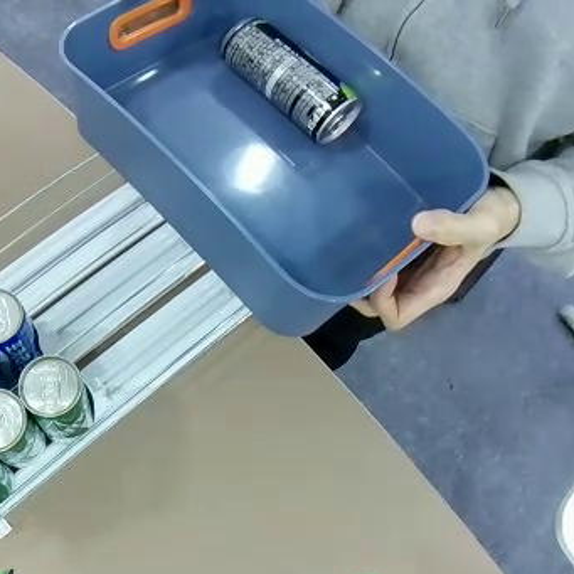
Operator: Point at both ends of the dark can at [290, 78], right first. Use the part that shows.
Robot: [347, 130] and [231, 29]
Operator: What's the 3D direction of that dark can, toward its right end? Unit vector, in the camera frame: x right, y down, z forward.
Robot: x=0.66, y=0.74, z=-0.15
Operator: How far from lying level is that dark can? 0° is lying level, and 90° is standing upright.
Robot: 1°
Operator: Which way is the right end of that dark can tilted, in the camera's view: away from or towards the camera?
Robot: Towards
